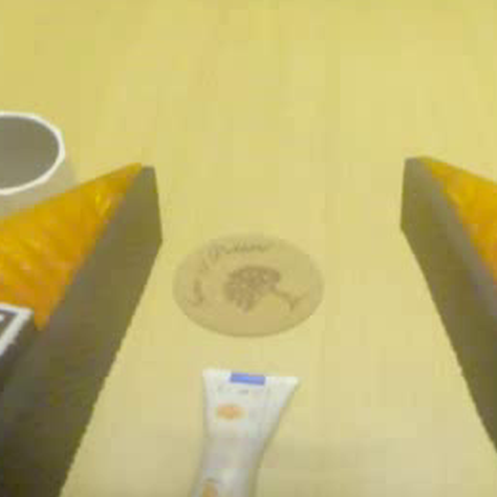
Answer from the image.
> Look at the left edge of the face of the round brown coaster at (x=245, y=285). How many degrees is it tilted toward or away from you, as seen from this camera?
0°
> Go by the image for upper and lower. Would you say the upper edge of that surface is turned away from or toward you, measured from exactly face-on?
away
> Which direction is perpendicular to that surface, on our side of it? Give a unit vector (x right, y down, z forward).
(0.00, -0.54, -0.84)
